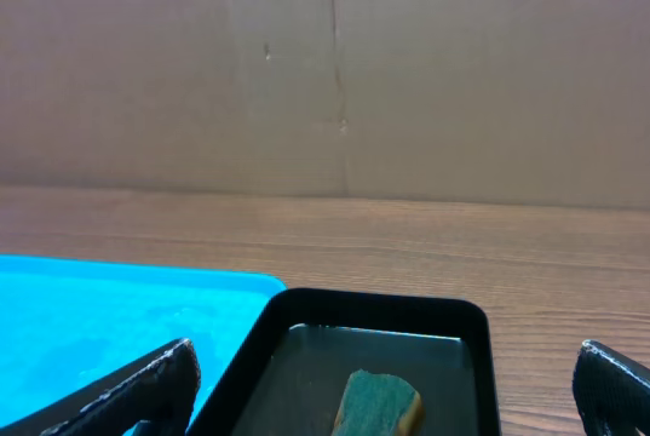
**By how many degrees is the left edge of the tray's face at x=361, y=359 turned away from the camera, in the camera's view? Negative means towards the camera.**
5

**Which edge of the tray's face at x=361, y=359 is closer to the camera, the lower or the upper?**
Lower.

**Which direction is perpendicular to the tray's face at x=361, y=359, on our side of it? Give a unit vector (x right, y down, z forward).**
[-0.10, -0.90, -0.43]

